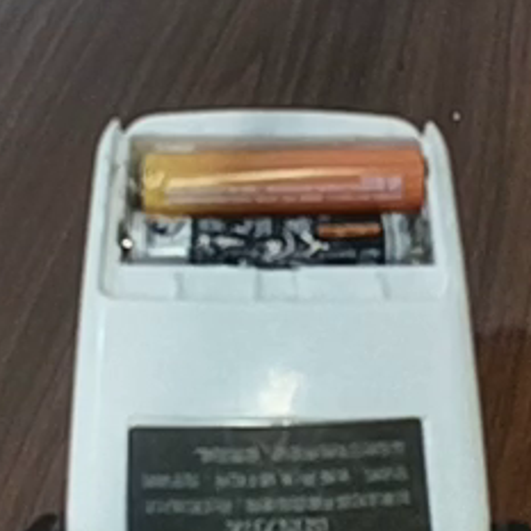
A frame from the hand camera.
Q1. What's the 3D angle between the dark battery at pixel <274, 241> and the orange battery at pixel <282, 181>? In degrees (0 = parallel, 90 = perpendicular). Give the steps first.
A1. Ends: left <124, 240>; right <425, 239>
Axis, right to left (right, down, forward): (-1.00, 0.01, -0.04)
Other ends: right <425, 177>; left <139, 185>
Other axis, left to right: (1.00, -0.03, 0.01)
Result: 2 degrees

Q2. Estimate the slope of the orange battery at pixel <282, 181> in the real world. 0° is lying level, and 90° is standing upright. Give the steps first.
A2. Ends: right <425, 177>; left <139, 185>
Axis, left to right (right, down, forward): (1.00, -0.03, 0.01)
Up: (-0.47, -0.48, -0.74)
Result: 27 degrees

